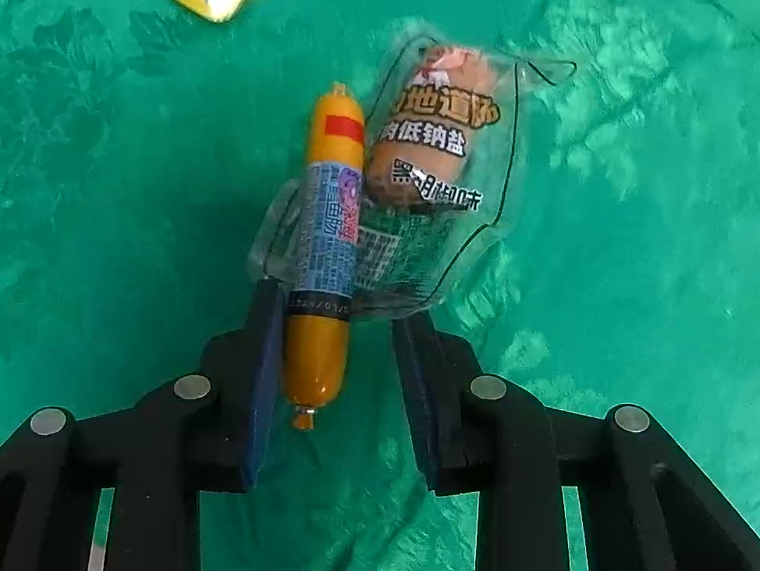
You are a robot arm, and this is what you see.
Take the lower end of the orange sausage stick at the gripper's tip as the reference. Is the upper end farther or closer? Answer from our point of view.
Farther
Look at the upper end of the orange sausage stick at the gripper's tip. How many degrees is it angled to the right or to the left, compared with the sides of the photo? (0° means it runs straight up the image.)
5 degrees right
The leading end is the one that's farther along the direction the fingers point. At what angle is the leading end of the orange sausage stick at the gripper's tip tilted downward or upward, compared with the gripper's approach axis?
51 degrees up
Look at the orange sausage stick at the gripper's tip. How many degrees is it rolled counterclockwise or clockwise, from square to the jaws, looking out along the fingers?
6 degrees CW
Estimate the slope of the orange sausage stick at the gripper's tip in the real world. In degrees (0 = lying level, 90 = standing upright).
2 degrees
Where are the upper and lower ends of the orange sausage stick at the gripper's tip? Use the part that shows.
[340, 84] and [311, 430]
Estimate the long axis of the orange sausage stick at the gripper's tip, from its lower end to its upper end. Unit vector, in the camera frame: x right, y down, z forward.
[0.05, -0.98, 0.19]
